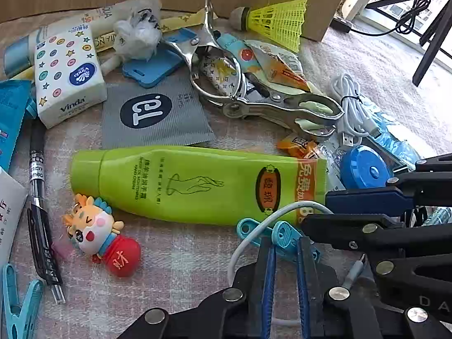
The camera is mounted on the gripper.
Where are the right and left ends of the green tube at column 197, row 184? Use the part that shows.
column 326, row 186 and column 70, row 180

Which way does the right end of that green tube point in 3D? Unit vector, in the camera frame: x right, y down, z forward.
(0.98, 0.04, 0.17)

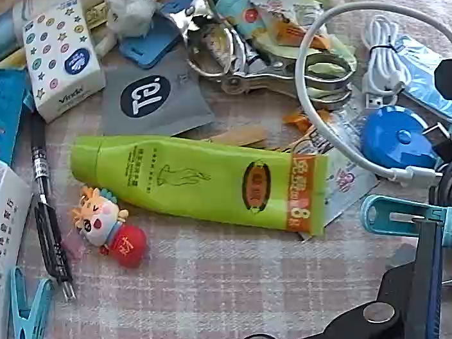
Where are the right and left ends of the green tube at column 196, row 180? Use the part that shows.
column 326, row 200 and column 71, row 152

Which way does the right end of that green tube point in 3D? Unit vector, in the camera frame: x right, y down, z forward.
(0.99, 0.16, -0.07)

